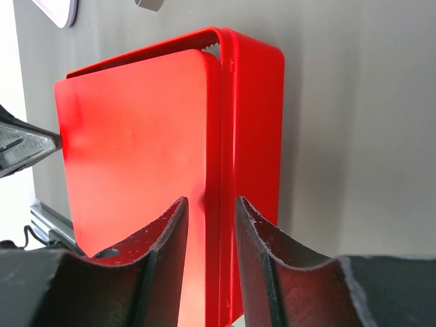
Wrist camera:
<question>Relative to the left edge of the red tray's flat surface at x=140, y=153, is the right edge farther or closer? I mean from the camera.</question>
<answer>Closer</answer>
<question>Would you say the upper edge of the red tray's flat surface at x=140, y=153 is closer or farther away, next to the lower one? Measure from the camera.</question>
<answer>Closer</answer>
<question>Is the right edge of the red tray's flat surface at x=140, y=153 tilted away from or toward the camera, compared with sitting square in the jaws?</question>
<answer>Toward the camera</answer>
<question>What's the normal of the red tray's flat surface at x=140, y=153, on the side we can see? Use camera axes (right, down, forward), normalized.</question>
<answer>[-0.69, 0.13, -0.71]</answer>
